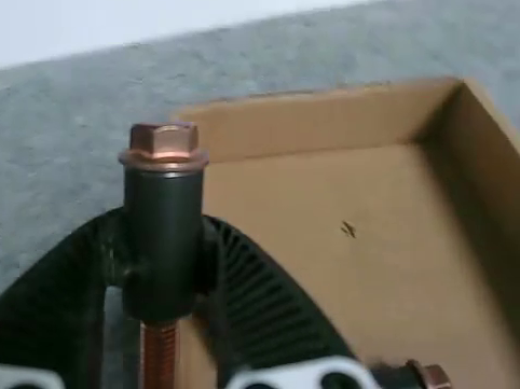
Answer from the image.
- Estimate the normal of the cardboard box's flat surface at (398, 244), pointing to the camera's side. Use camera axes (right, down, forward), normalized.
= (-0.04, -0.68, -0.74)
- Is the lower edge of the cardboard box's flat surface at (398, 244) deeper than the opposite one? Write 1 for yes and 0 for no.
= 0
